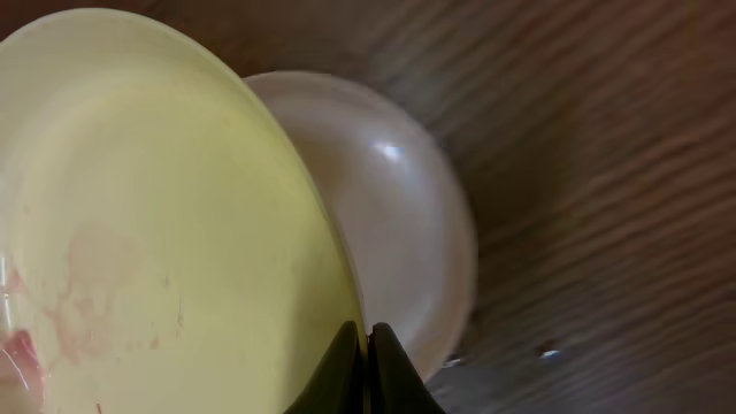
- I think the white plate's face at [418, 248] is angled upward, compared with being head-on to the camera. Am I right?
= No.
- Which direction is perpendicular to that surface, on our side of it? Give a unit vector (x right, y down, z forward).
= [-0.17, 0.11, -0.98]
